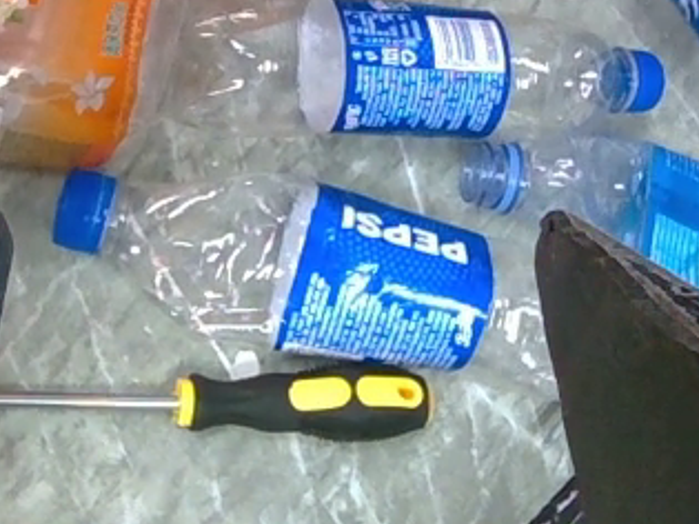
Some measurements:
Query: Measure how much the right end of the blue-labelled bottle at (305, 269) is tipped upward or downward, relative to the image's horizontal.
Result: 12 degrees downward
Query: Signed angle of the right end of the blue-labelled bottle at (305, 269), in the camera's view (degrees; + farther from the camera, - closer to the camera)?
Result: 6
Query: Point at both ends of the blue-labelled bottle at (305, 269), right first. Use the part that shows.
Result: (559, 325) and (55, 214)
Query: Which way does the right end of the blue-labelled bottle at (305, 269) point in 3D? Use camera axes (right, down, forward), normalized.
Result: x=0.97, y=0.21, z=0.14
